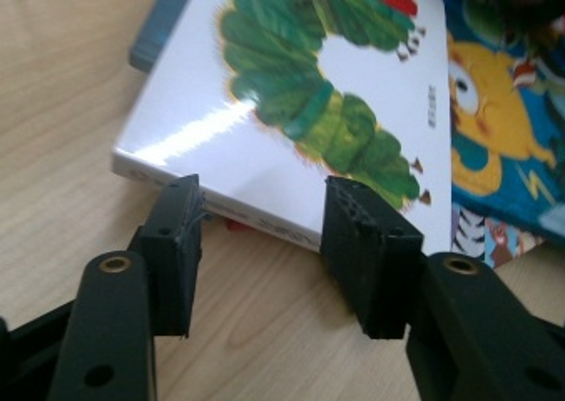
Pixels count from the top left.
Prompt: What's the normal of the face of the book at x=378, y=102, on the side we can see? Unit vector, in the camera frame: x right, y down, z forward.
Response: [0.48, -0.35, -0.80]

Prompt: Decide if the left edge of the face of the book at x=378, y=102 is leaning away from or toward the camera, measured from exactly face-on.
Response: toward the camera

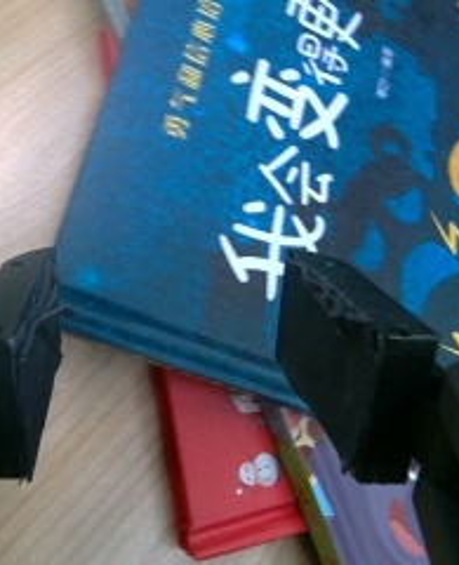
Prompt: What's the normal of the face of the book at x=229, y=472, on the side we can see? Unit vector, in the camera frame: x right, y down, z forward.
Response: [0.48, -0.22, -0.85]

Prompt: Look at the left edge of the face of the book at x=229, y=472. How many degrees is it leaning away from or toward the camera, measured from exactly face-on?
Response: toward the camera by 29°

